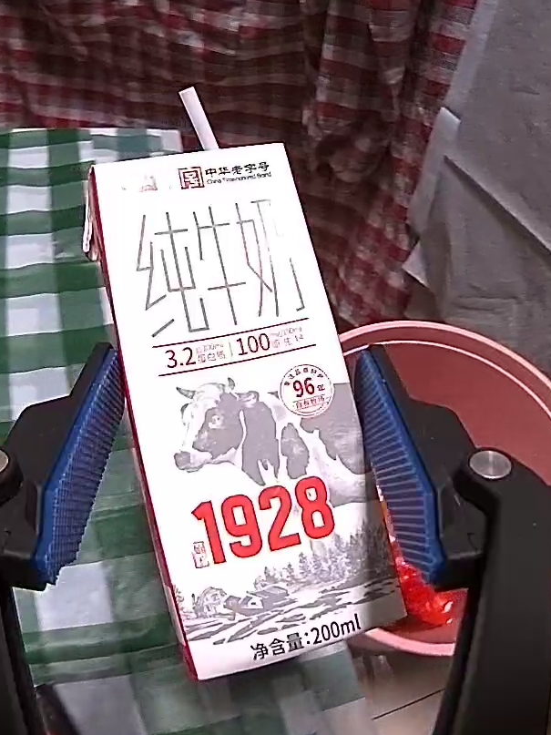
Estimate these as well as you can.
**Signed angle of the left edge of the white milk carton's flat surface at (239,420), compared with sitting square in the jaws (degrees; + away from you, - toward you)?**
-10

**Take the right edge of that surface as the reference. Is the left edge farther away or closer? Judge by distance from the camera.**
Closer.

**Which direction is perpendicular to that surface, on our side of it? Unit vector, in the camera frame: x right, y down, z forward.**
(0.23, -0.18, -0.96)

